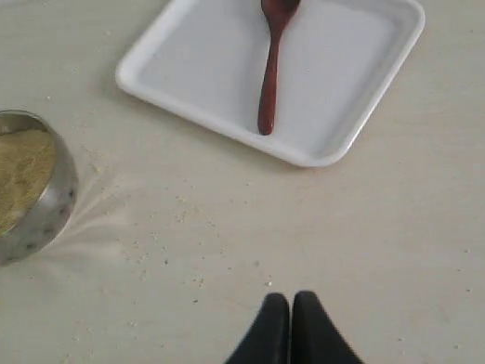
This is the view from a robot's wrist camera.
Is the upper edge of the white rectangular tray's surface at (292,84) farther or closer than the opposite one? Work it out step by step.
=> Normal (right, down, forward): [-0.31, -0.47, -0.82]
Result: farther
